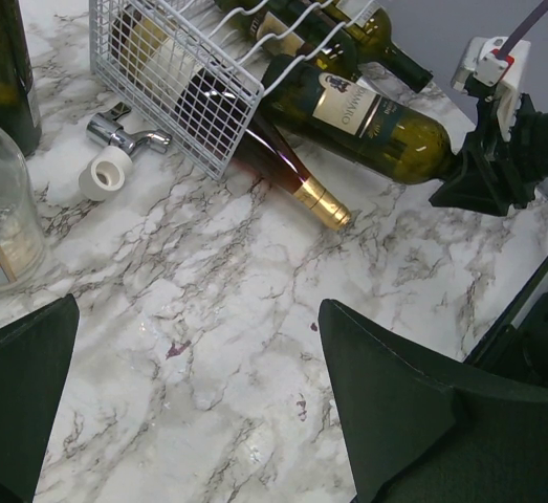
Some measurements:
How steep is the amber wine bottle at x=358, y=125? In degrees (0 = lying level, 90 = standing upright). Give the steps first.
Ends: right x=452, y=169; left x=269, y=85
Axis, left to right (right, down, forward): x=0.89, y=0.45, z=0.01
Up: x=0.37, y=-0.38, z=-0.85
Result: 9 degrees

